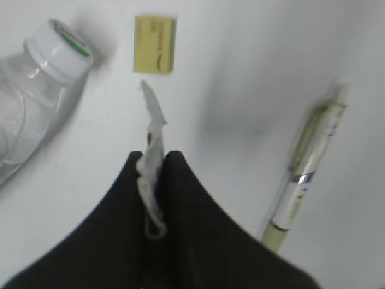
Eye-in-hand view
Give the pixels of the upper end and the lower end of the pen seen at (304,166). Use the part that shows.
(338,83) and (269,249)

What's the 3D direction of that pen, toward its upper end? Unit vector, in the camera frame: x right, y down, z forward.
(0.30, -0.90, -0.31)

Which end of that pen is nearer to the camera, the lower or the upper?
upper

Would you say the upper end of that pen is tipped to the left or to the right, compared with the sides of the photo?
right

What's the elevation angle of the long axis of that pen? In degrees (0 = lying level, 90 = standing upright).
2°

